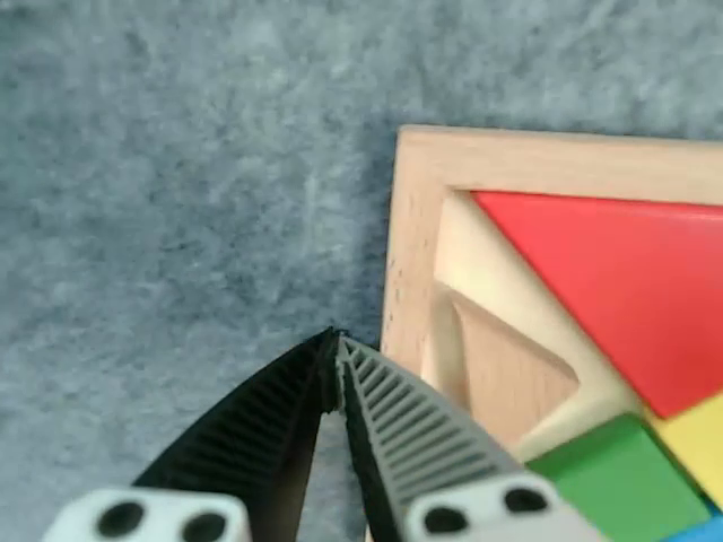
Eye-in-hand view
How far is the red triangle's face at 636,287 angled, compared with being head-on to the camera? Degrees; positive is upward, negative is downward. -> -27
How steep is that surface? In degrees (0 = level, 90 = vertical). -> 2 degrees
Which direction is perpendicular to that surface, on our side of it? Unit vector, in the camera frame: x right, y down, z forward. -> (-0.06, 0.40, -0.92)
